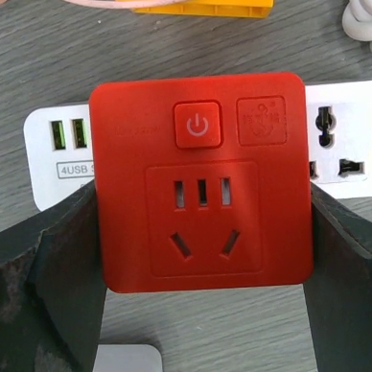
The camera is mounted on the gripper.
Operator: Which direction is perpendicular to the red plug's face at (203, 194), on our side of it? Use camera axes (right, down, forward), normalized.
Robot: (-0.10, 0.17, -0.98)
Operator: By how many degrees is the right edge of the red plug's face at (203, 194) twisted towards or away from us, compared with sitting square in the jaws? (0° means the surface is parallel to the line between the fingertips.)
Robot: 2° towards us
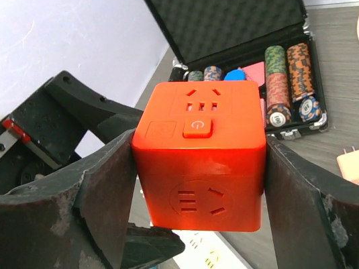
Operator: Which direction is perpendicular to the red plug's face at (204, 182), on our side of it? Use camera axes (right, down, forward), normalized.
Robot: (-0.15, 0.58, -0.80)
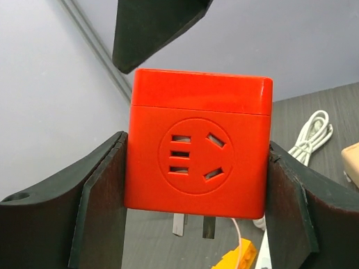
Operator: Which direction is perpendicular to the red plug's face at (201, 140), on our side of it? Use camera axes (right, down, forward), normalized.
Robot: (-0.13, 0.03, -0.99)
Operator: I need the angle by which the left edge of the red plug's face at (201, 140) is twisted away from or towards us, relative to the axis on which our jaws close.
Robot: 3° away from us
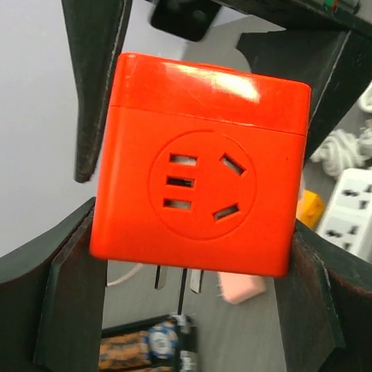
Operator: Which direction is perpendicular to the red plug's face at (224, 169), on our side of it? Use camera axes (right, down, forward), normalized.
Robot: (0.04, 0.07, -1.00)
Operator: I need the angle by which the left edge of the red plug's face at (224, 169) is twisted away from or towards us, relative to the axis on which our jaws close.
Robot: 5° towards us
